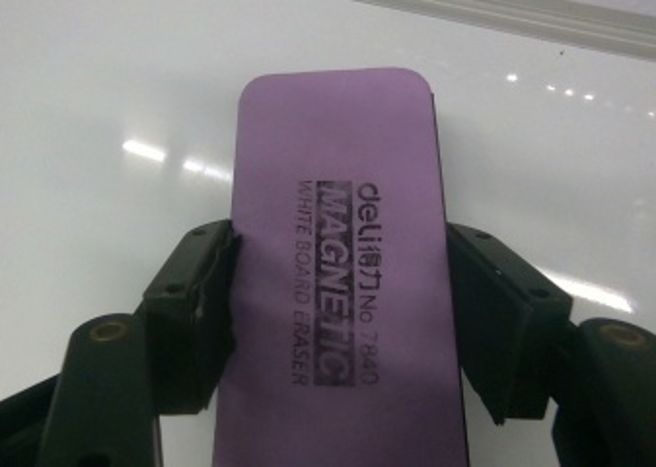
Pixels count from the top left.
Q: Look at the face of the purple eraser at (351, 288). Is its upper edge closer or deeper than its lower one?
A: Deeper.
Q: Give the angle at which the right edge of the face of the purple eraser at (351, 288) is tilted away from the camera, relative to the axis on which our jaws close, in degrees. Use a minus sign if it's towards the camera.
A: -7
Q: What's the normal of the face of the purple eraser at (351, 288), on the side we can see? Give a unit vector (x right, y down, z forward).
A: (-0.03, -0.30, -0.95)
